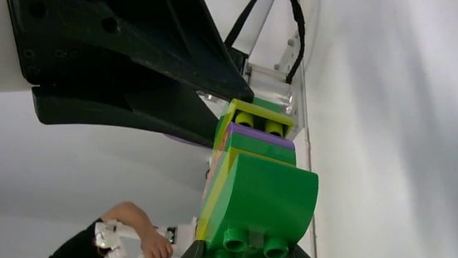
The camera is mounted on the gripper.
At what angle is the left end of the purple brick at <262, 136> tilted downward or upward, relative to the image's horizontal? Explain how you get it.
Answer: Ends: left <227, 126>; right <296, 146>
Result: 17 deg up.
